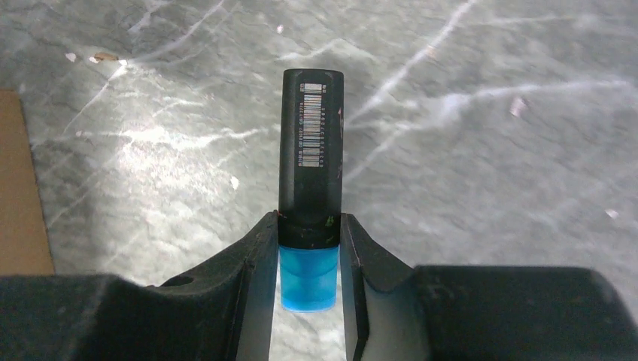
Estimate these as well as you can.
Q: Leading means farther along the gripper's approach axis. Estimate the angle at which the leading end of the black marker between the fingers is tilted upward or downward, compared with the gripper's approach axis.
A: 46 degrees upward
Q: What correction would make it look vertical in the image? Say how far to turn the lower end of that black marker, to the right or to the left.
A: turn it 2 degrees to the right
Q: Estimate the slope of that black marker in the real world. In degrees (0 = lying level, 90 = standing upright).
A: 10 degrees
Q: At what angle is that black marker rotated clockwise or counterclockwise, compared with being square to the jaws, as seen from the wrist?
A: 3 degrees clockwise
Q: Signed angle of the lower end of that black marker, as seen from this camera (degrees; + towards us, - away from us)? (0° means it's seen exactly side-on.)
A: -9
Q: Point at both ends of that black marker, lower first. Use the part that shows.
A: [307, 311] and [314, 69]
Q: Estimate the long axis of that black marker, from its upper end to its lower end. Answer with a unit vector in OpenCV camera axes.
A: (-0.03, 0.99, 0.11)
